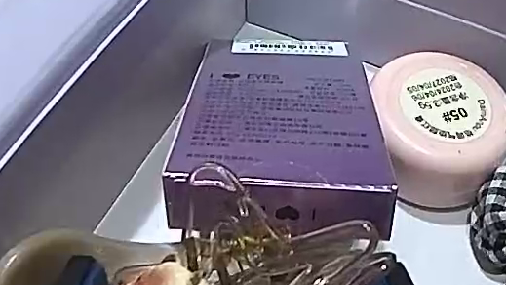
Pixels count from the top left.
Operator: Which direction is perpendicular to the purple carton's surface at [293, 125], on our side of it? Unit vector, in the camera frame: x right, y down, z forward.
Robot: [0.02, -0.86, -0.51]
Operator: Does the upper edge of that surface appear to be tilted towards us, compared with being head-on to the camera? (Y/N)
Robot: N
